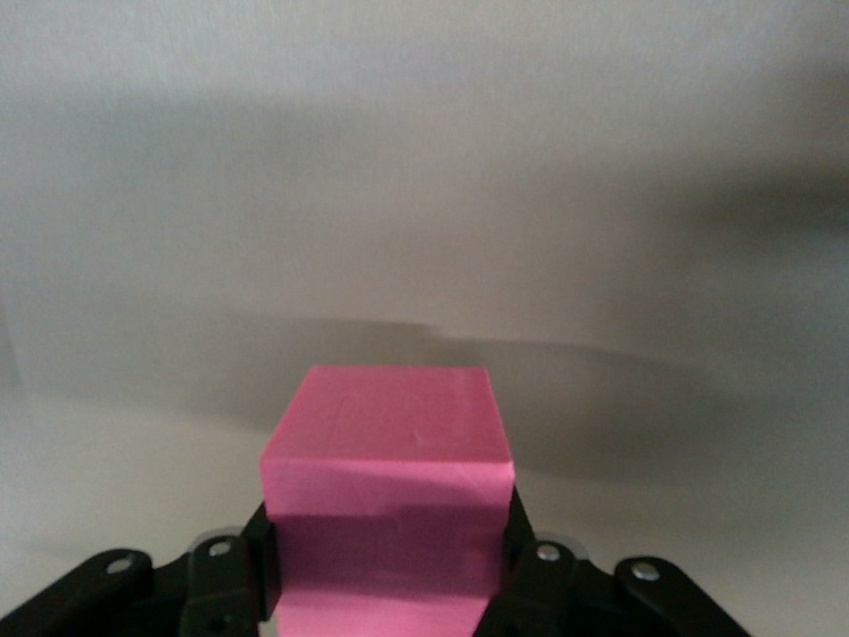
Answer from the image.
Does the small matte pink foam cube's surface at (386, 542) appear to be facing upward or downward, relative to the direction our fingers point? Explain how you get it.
Normal (right, down, forward): (-0.01, 0.30, -0.95)
Fingers: (0.01, -0.08, 1.00)
Result: Downward.
